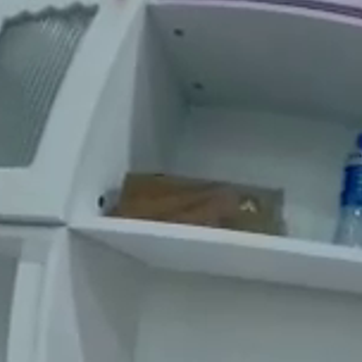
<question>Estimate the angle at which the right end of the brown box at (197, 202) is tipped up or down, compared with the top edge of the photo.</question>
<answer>8 degrees down</answer>
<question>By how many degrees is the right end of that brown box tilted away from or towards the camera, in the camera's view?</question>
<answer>17 degrees towards the camera</answer>
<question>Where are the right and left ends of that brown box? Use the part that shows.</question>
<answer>(286, 216) and (101, 191)</answer>
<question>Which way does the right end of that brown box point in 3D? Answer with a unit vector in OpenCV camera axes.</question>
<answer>[0.94, 0.12, -0.33]</answer>
